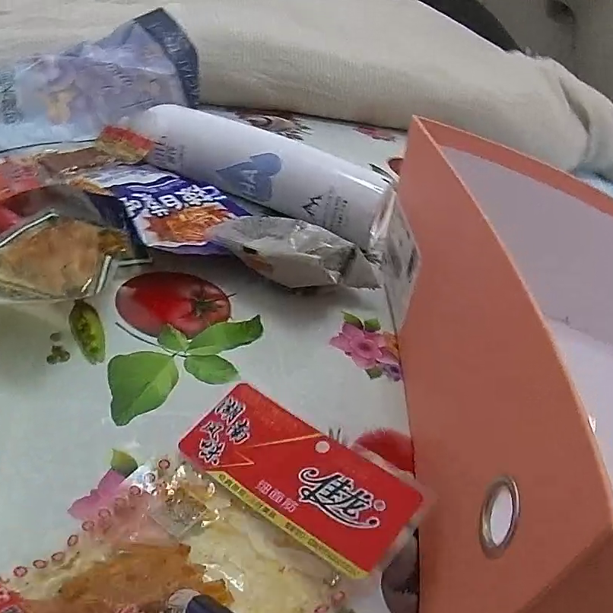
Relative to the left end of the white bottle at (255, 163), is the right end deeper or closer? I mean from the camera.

Closer.

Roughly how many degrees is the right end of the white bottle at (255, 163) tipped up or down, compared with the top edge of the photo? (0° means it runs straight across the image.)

20° down.

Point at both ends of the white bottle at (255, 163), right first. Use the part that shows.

(379, 216) and (126, 122)

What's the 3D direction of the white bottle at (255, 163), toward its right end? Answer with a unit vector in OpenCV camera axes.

(0.88, 0.43, -0.19)

